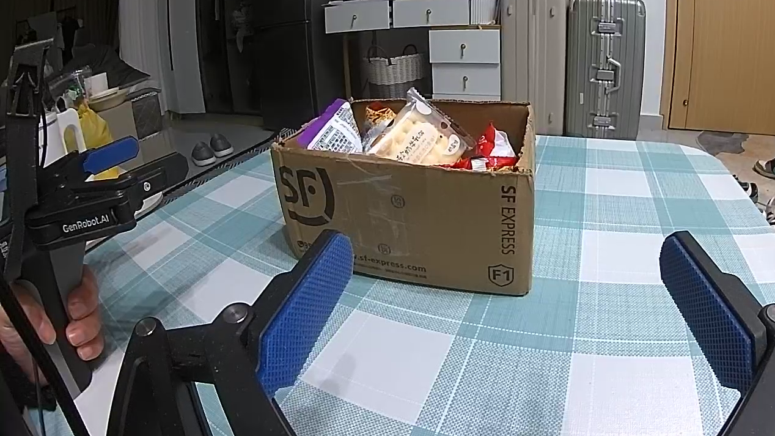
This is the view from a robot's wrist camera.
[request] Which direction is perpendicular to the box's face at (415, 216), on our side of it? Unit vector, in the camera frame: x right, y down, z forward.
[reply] (-0.40, 0.49, -0.77)
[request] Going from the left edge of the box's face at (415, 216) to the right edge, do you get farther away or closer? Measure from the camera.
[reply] closer
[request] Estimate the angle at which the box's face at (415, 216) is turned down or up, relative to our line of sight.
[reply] 32° down
